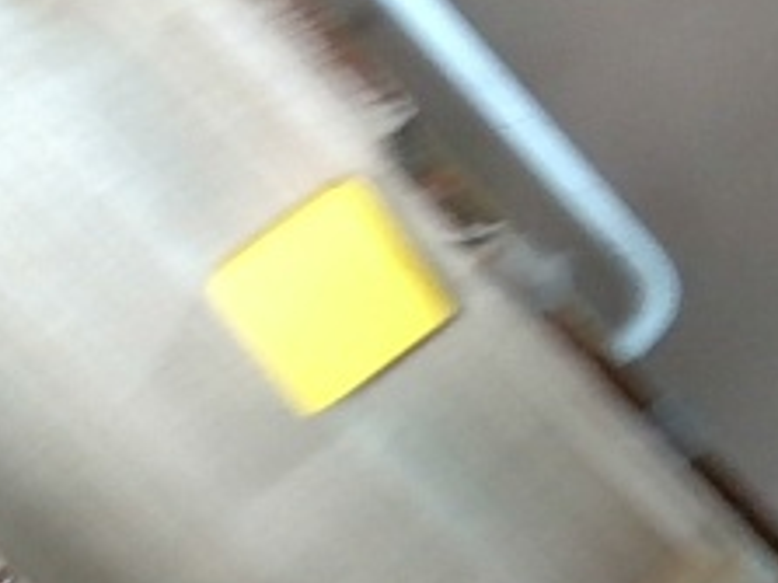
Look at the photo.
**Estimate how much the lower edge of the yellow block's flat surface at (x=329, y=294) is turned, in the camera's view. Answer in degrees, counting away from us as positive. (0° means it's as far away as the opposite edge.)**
7

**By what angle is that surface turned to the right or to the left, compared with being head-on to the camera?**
to the right by 5°

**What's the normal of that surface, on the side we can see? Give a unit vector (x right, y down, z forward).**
x=0.13, y=0.11, z=-0.98

